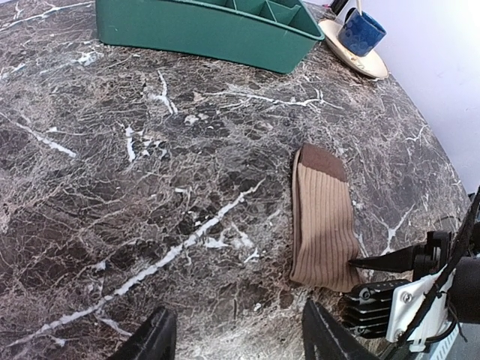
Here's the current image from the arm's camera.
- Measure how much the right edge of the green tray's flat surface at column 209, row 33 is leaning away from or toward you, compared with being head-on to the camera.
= 1 degree away.
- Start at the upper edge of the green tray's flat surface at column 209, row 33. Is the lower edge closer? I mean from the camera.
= No.
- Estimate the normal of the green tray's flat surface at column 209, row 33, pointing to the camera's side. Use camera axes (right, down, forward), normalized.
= (0.07, 0.94, -0.34)
